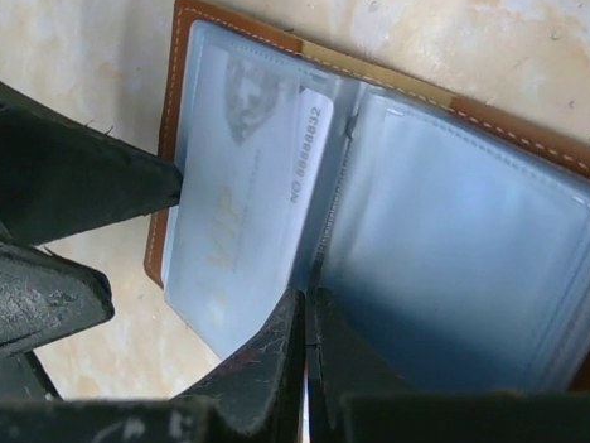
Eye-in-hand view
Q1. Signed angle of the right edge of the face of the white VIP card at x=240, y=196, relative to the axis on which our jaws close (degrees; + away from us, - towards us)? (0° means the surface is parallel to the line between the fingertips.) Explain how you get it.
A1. Normal (right, down, forward): x=-0.71, y=0.13, z=-0.70
Line between the fingertips: x=1.00, y=0.01, z=-0.04
Result: -42

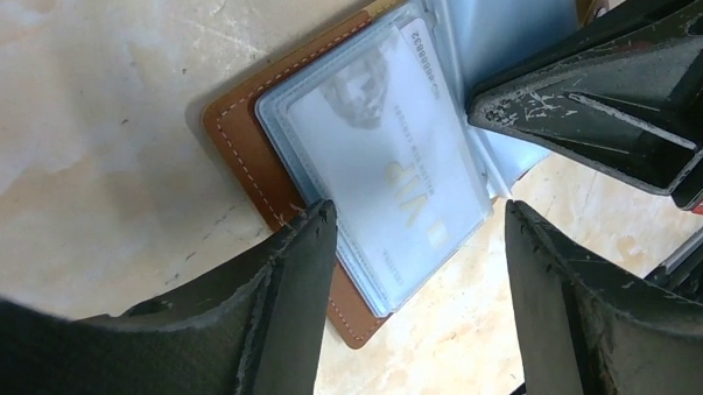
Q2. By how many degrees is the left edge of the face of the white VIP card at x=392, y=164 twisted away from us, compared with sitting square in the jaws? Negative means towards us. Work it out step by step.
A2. Normal (right, down, forward): x=0.55, y=0.29, z=-0.78
Line between the fingertips: x=0.99, y=0.01, z=-0.13
Result: -41

